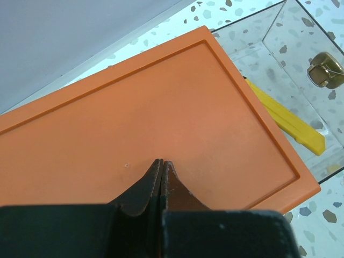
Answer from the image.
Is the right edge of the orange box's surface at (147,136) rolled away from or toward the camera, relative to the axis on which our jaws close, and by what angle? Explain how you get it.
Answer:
Normal (right, down, forward): [0.00, -0.30, -0.95]
Line between the fingertips: [1.00, 0.00, 0.00]
Result: 0 degrees
